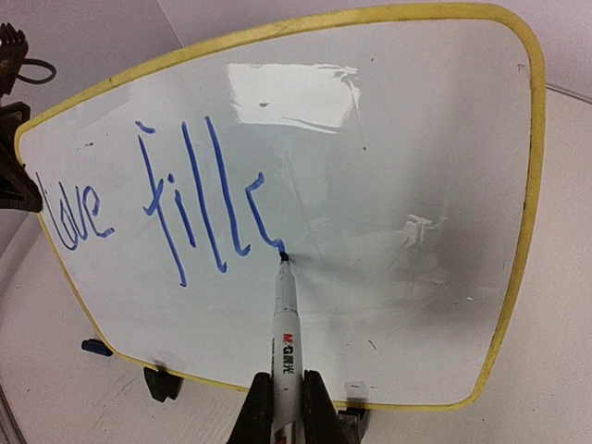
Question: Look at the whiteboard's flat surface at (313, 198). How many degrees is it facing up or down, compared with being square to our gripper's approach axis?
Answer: Down by 1°.

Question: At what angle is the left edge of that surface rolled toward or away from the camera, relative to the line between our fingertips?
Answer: Away by 16°.

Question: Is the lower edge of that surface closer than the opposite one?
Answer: No.

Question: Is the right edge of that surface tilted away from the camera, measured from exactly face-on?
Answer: No.

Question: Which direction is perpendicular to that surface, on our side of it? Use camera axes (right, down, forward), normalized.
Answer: x=-0.25, y=0.45, z=-0.86

